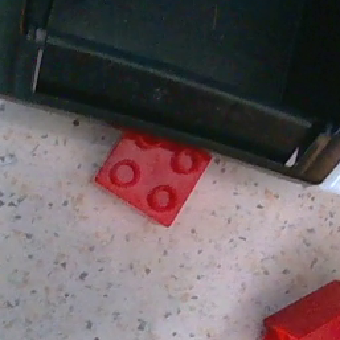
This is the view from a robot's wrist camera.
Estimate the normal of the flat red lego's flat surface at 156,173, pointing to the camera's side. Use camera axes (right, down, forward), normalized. [0.21, -0.01, -0.98]
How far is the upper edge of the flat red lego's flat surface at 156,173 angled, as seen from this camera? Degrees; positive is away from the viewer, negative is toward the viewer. 0
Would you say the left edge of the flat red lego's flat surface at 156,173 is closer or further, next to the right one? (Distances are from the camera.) Closer.
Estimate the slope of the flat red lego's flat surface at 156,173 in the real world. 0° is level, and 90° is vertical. 1 deg.
